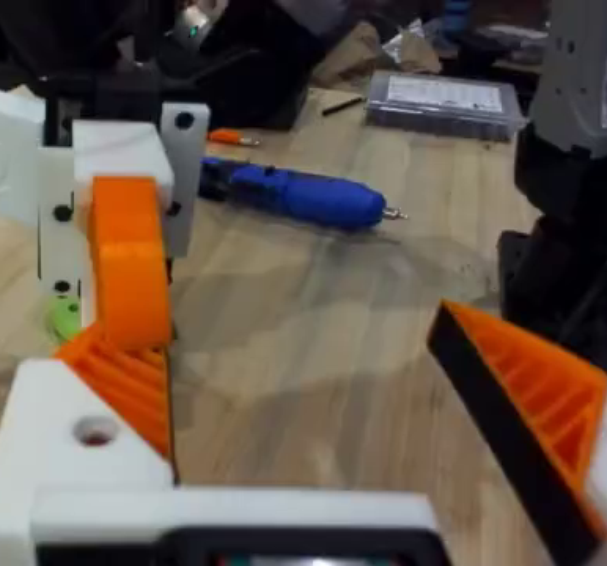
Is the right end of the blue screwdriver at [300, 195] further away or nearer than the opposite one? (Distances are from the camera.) Nearer
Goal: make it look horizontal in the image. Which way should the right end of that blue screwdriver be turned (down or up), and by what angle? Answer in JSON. {"turn": "up", "degrees": 12}
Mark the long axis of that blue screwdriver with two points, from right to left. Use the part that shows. [406, 218] and [200, 174]
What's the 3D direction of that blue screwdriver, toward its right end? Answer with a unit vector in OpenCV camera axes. x=0.94, y=0.27, z=-0.19
